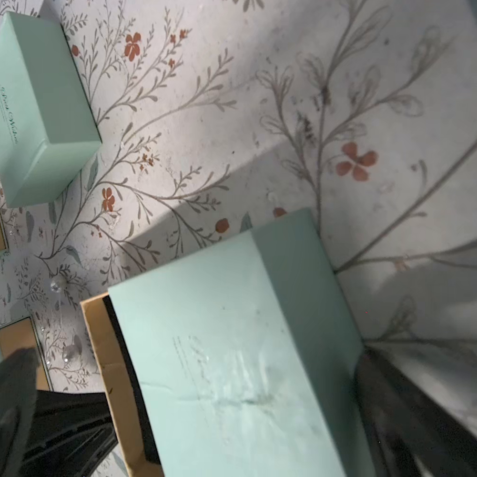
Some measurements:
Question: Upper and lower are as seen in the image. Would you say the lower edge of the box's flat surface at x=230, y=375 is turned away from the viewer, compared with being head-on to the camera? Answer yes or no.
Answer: yes

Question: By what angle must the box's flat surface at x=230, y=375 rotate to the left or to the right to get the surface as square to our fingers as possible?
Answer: turn it right by 44 deg

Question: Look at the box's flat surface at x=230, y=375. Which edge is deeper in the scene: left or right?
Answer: left

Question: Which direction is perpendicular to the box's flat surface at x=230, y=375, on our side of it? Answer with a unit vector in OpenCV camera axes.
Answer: x=-0.58, y=0.23, z=-0.78

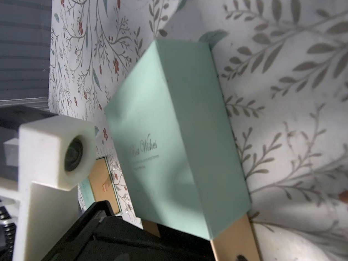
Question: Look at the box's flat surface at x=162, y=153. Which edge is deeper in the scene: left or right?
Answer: left

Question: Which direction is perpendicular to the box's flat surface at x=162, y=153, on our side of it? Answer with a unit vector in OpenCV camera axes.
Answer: x=-0.75, y=0.16, z=-0.64

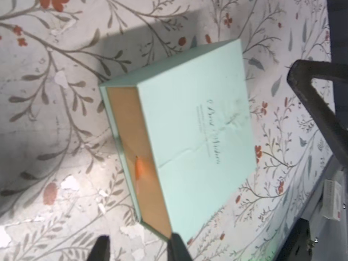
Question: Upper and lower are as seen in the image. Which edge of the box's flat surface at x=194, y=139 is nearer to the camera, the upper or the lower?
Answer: upper

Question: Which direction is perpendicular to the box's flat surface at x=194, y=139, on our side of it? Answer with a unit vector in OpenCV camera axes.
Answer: x=0.69, y=0.13, z=-0.71

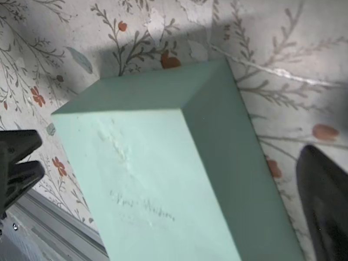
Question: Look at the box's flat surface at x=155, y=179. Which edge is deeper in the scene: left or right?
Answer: left

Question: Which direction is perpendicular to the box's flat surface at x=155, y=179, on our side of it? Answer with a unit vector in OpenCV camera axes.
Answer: x=-0.50, y=0.59, z=-0.64

